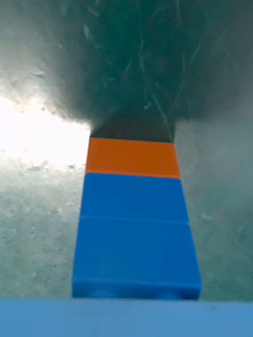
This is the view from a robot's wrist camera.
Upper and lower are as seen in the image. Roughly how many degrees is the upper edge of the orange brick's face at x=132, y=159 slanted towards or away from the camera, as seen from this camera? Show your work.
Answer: Normal (right, down, forward): x=0.10, y=-0.77, z=-0.63
Result: Away by 52 degrees.
